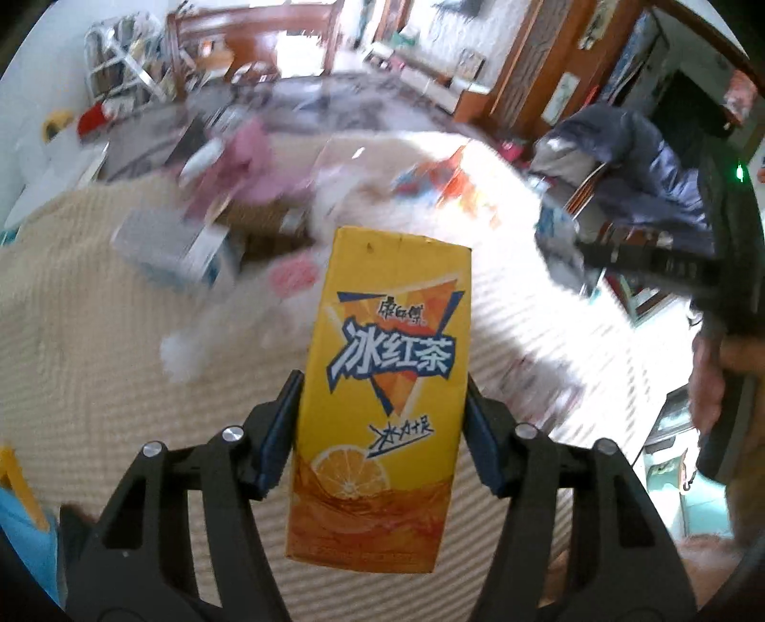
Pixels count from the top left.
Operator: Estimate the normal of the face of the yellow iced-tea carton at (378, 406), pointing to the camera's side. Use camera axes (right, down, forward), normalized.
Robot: x=0.08, y=-0.27, z=-0.96
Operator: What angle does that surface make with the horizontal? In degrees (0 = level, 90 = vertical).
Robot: 15°
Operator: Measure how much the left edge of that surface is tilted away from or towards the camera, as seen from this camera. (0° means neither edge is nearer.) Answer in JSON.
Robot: {"direction": "towards", "degrees": 4}
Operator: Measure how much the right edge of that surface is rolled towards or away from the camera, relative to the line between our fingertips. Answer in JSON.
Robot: {"direction": "away", "degrees": 3}
